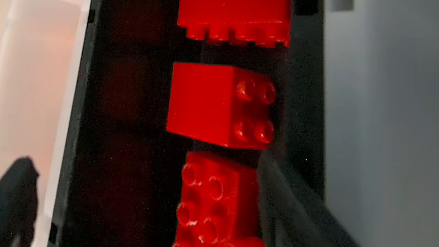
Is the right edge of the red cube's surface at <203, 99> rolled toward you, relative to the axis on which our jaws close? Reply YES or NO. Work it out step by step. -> Normal (right, down, forward): (-0.56, -0.04, -0.82)
Line between the fingertips: (0.98, -0.03, 0.19)
Result: YES
